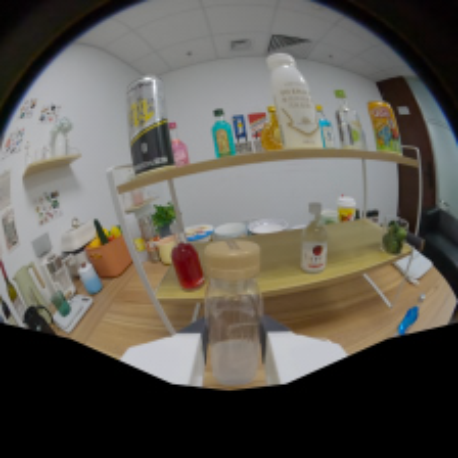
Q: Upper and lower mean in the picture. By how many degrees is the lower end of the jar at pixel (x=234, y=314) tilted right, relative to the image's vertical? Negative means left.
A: 2
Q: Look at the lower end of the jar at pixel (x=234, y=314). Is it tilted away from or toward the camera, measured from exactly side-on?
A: Away
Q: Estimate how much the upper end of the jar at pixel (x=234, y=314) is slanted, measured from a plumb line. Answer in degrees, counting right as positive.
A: 9
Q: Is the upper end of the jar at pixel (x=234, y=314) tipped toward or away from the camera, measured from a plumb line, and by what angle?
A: Away by 11 degrees
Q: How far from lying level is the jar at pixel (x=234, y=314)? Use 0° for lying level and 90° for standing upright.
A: 76 degrees
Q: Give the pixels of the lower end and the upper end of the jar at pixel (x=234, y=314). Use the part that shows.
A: (x=236, y=385) and (x=231, y=240)
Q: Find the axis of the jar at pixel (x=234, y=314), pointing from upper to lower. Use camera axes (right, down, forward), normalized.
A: x=0.04, y=0.99, z=0.14
